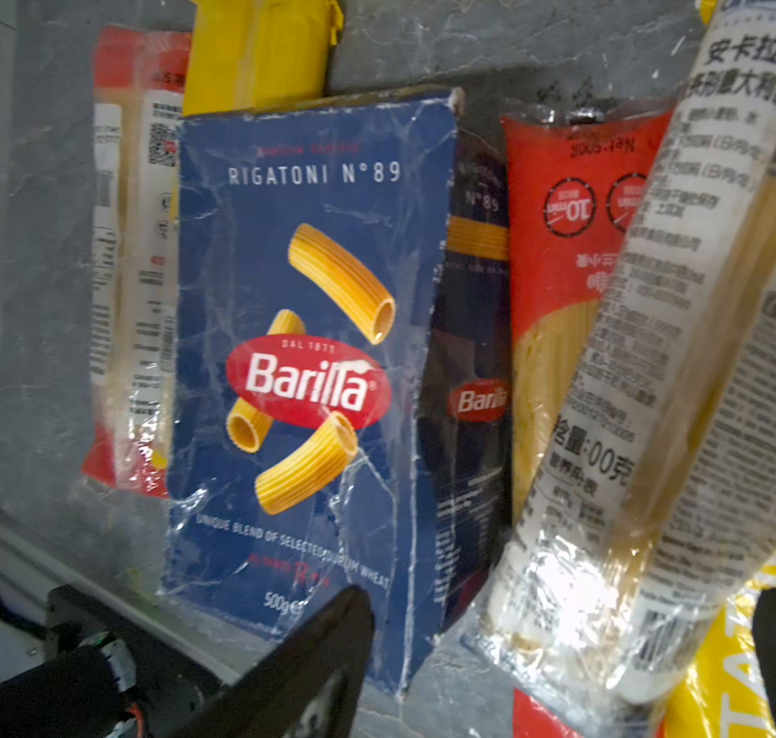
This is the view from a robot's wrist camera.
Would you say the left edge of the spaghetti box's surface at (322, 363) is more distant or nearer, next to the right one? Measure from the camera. More distant
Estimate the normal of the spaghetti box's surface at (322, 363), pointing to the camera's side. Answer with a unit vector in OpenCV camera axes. x=-0.68, y=0.03, z=-0.73
